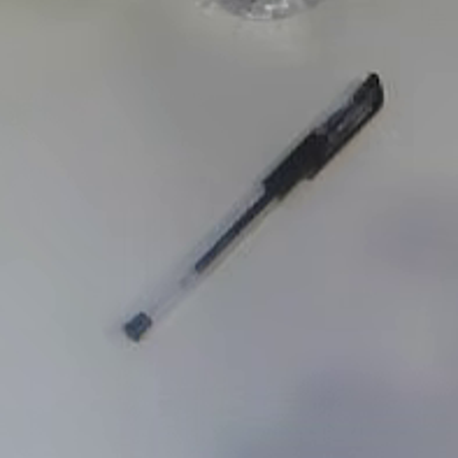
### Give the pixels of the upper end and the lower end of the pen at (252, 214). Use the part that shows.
(382, 80) and (131, 338)

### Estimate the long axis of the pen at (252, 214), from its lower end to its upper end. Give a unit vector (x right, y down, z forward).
[0.65, -0.66, 0.37]

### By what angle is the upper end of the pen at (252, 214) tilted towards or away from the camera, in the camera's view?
Away by 24°.

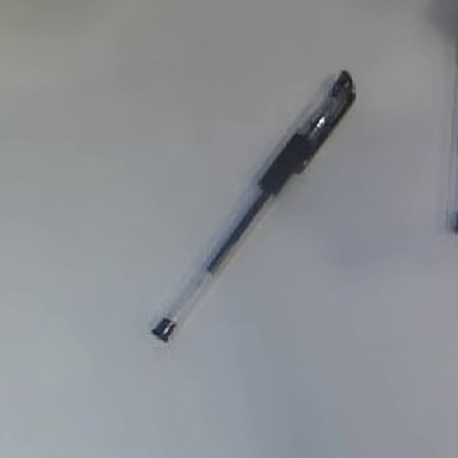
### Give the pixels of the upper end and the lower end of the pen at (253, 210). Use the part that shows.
(353, 77) and (158, 338)

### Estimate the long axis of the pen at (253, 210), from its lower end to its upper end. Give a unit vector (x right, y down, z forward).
[0.59, -0.78, 0.19]

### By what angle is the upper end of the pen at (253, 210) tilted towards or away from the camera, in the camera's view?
Away by 13°.

